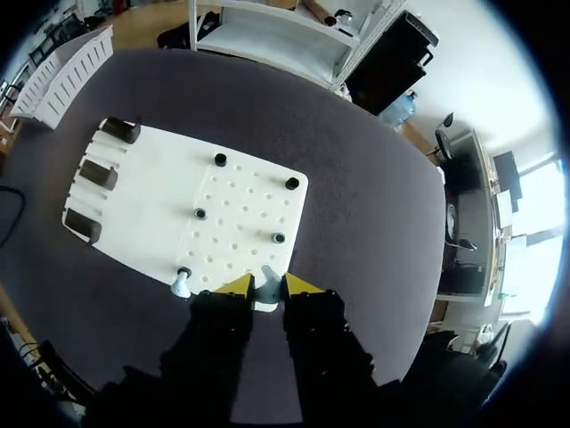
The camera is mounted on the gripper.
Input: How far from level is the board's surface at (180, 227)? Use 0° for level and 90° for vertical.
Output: 0 degrees
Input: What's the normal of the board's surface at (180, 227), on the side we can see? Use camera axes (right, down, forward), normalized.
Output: [0.31, -0.15, -0.94]
